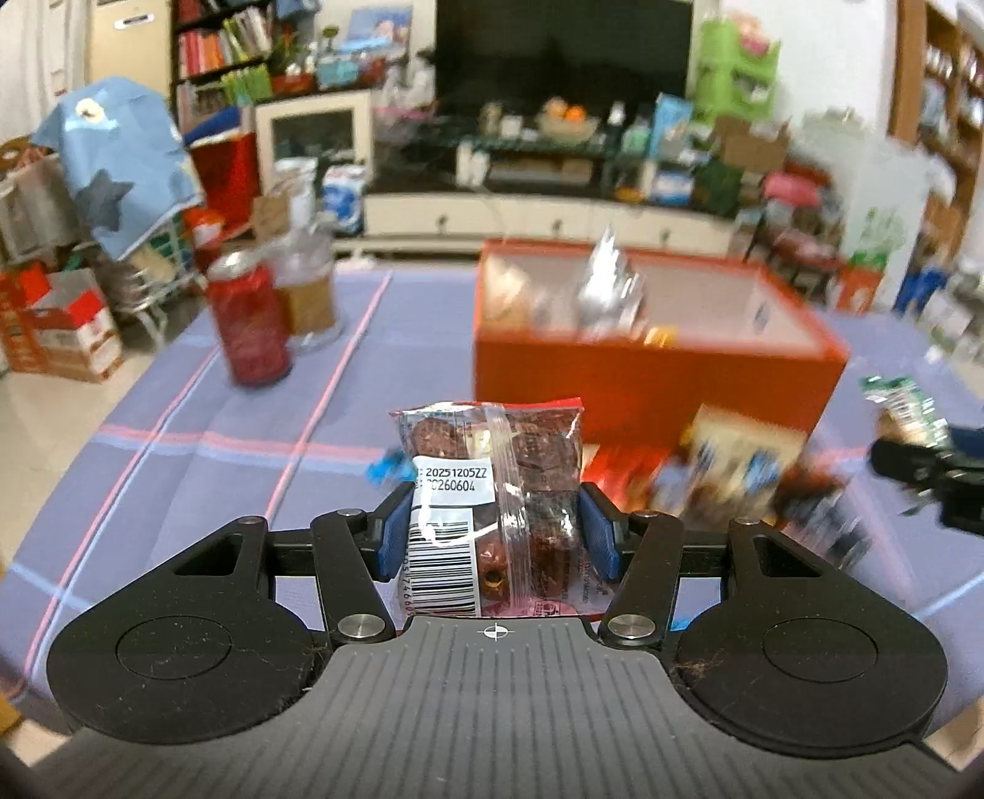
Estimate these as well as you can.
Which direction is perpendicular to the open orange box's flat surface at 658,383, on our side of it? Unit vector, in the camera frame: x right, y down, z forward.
(-0.02, 0.62, -0.79)

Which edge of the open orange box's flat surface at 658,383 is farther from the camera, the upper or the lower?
the lower edge

